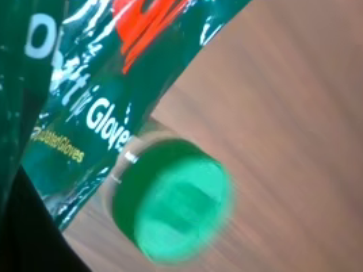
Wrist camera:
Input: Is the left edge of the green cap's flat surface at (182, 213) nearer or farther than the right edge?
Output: Nearer.
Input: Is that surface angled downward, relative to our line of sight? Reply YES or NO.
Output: YES
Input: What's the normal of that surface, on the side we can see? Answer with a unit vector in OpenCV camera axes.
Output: x=0.63, y=0.44, z=-0.64
